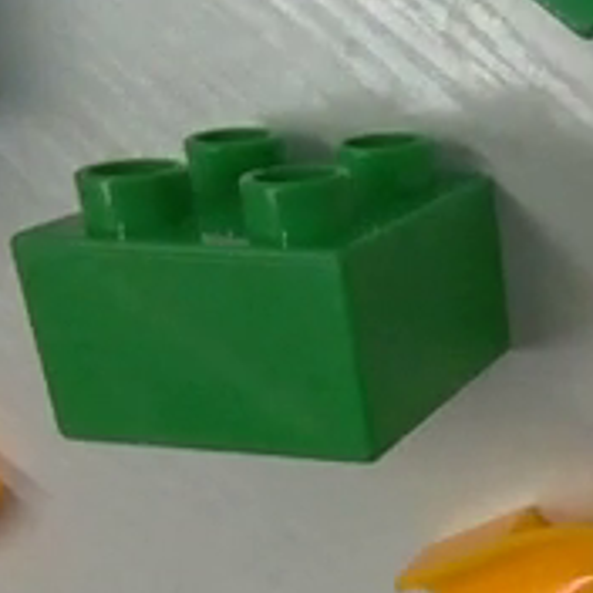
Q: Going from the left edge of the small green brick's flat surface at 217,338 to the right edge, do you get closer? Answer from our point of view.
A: yes
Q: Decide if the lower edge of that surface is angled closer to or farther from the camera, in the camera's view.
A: farther
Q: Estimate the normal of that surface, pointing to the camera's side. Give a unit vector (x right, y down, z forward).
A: x=-0.51, y=0.23, z=-0.83
